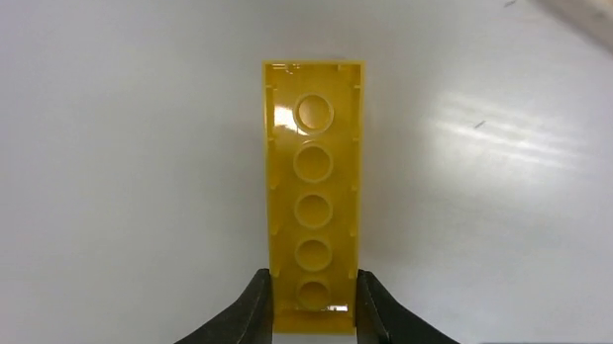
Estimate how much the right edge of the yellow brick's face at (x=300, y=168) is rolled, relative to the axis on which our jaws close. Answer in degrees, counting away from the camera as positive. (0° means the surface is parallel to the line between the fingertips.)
-1

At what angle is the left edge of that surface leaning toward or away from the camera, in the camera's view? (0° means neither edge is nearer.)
4 deg away

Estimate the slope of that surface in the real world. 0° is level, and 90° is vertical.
8 deg

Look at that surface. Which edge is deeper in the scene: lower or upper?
Lower

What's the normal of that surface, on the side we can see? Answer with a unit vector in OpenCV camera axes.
[-0.05, 0.15, -0.99]

